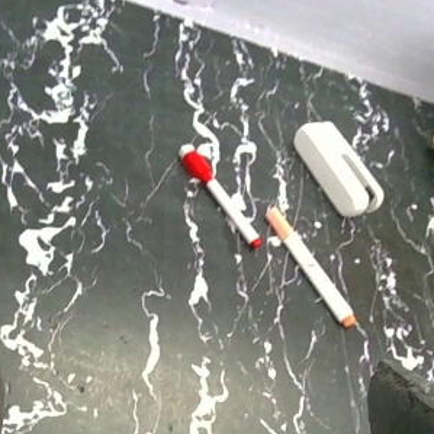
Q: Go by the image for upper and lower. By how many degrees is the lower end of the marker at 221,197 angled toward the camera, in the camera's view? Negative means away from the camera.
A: 19
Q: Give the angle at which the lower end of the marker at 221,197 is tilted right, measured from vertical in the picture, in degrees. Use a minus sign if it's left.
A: 37
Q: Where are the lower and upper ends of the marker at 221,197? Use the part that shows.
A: 258,246 and 183,146
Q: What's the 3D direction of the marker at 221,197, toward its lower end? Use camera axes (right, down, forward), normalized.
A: [0.57, 0.76, -0.30]
